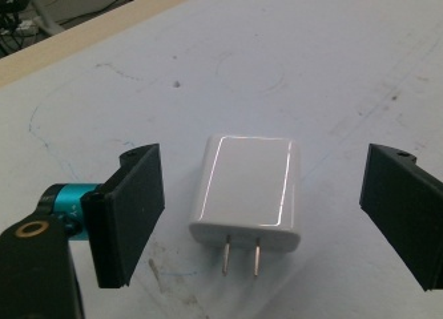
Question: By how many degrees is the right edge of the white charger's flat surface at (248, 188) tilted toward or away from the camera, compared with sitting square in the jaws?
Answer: 2 degrees toward the camera

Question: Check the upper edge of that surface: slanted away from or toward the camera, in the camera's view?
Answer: Away from the camera

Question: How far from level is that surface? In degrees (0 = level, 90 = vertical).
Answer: 1 degree

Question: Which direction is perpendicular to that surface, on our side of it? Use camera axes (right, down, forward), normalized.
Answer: [-0.08, -0.56, -0.83]

